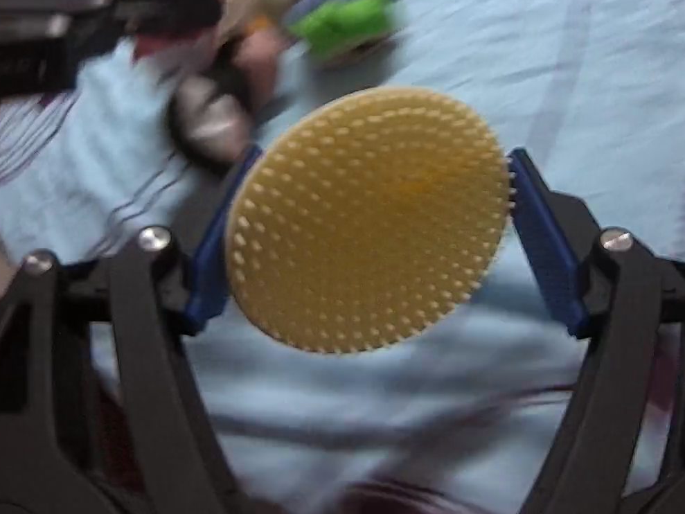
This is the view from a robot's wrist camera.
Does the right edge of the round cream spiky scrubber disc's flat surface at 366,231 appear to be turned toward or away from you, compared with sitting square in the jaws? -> away
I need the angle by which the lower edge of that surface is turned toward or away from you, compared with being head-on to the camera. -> 21 deg away
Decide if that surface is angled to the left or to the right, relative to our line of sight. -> right
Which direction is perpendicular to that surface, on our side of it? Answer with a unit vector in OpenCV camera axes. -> x=0.28, y=0.39, z=-0.88
